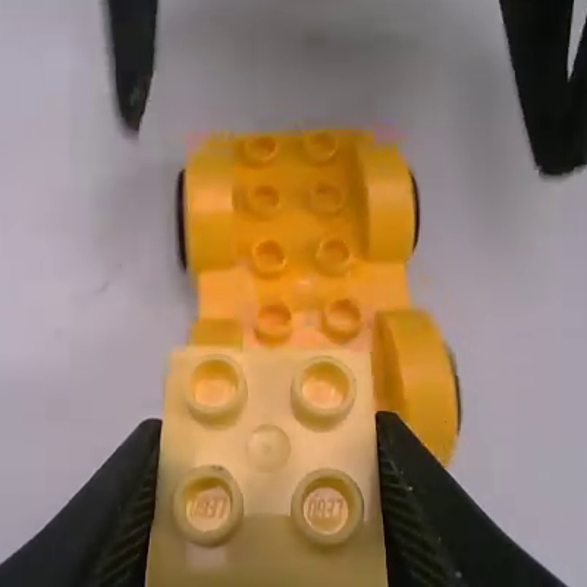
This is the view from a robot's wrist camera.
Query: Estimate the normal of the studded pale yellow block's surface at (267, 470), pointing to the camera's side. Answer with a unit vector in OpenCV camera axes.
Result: x=0.01, y=-0.41, z=-0.91
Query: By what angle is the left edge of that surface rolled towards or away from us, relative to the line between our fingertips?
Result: 1 degree away.
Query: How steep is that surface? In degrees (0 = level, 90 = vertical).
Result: 4 degrees.
